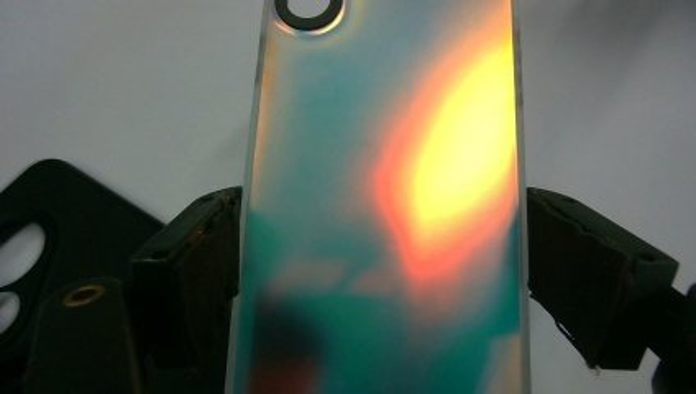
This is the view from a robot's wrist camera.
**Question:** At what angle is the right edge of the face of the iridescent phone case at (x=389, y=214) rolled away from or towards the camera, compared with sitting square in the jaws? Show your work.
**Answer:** Normal (right, down, forward): x=-0.04, y=-0.14, z=-0.99
Line between the fingertips: x=1.00, y=0.00, z=0.00
Result: 2° towards the camera

